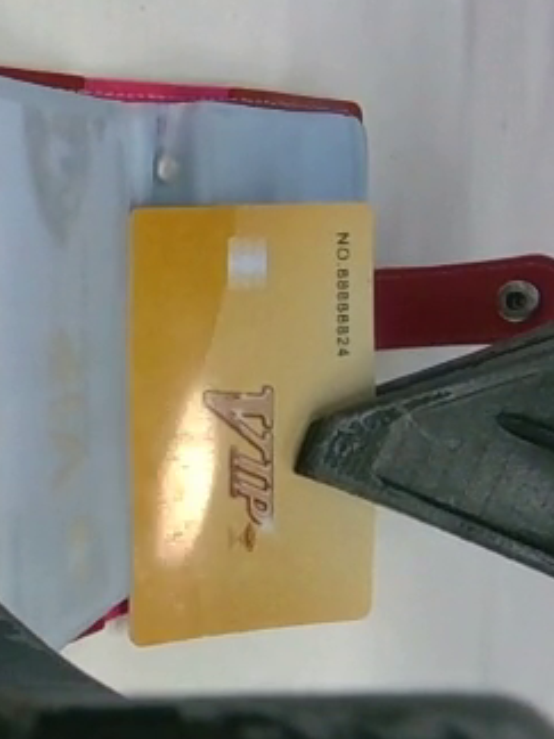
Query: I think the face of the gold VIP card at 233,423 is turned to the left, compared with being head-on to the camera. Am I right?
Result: No.
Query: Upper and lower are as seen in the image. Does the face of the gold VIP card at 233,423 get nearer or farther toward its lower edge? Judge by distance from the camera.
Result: Farther.
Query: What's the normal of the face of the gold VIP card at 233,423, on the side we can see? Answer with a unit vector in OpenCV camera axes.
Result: x=0.64, y=0.09, z=-0.76
